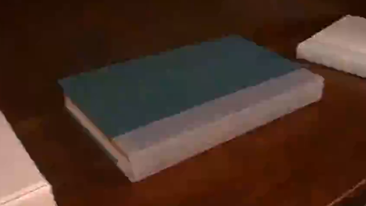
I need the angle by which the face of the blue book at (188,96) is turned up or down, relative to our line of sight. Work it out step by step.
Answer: Normal (right, down, forward): [-0.03, -0.86, -0.51]
Result: up by 60°
